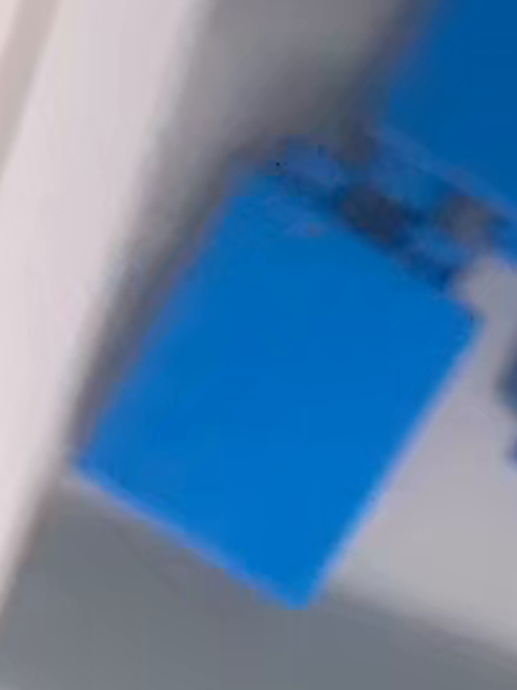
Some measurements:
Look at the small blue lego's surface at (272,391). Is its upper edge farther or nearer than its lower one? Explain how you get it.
Normal (right, down, forward): x=0.09, y=0.21, z=-0.97
Result: Nearer.
